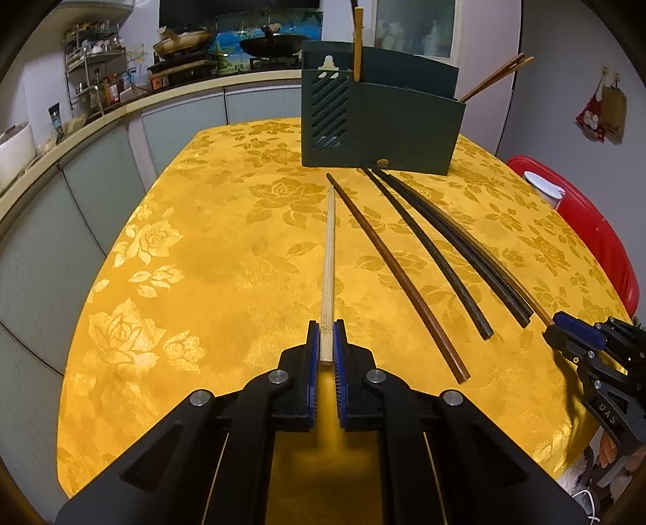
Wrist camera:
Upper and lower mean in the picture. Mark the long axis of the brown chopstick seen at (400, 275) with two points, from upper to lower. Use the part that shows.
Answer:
(326, 174) and (465, 381)
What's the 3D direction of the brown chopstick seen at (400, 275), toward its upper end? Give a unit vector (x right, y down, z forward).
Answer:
(-0.32, -0.69, 0.65)
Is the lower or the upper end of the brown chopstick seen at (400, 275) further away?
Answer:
The upper end
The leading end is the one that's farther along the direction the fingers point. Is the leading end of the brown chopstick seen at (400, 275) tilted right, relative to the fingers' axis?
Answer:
Nope
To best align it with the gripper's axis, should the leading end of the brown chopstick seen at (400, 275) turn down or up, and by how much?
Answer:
Turn it 33 degrees down
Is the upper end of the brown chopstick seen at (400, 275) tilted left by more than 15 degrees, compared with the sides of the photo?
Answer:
Yep
